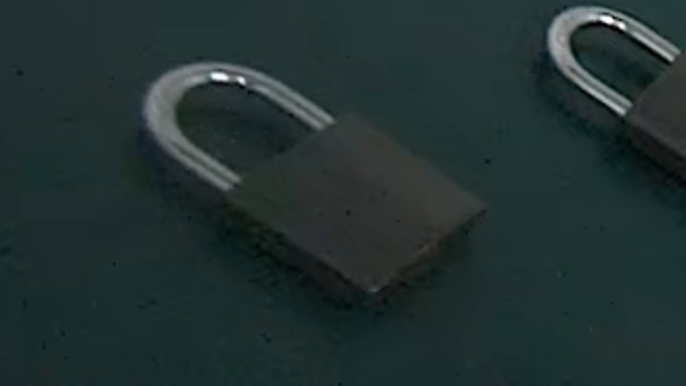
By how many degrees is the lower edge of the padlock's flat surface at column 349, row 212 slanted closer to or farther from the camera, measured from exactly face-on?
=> Closer to the camera by 29 degrees.
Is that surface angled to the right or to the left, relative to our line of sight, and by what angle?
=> To the right by 10 degrees.
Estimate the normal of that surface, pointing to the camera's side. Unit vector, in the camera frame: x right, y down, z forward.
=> x=0.15, y=-0.49, z=-0.86
